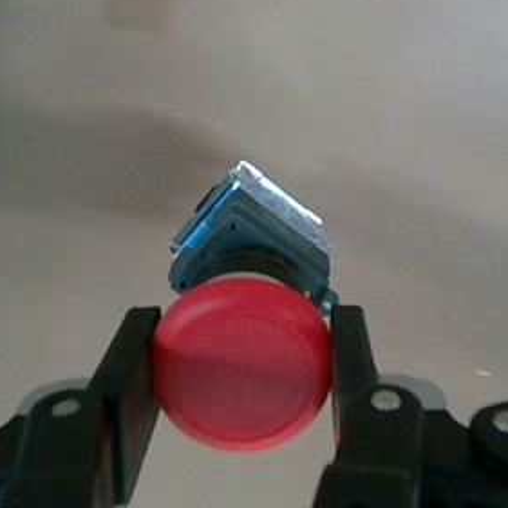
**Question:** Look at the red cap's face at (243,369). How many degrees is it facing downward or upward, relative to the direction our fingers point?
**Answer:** 2 deg down

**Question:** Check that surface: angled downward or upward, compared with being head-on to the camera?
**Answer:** down

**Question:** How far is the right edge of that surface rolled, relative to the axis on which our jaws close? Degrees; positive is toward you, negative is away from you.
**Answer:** -1

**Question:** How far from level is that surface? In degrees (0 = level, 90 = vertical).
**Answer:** 4 deg

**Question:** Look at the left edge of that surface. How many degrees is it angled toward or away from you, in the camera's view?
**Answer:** 3 deg away

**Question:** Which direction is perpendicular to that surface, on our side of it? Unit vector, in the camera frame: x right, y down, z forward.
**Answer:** (-0.03, 0.35, -0.94)

